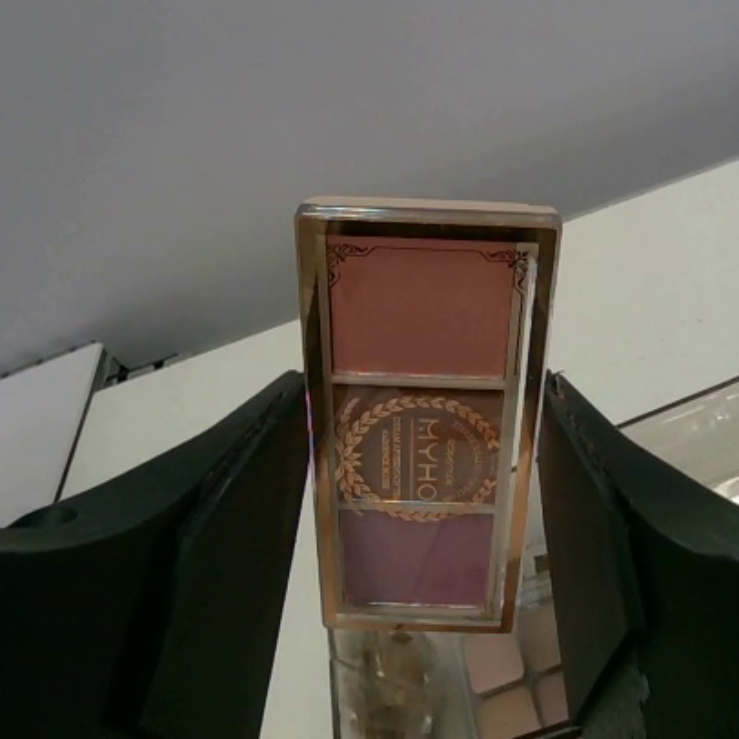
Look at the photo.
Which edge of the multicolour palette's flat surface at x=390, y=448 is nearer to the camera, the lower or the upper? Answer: upper
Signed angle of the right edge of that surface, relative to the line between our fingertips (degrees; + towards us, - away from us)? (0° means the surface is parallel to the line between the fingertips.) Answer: -2
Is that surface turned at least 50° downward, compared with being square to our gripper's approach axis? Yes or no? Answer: no
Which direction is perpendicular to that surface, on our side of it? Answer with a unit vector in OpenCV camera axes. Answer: [-0.08, 0.49, -0.87]
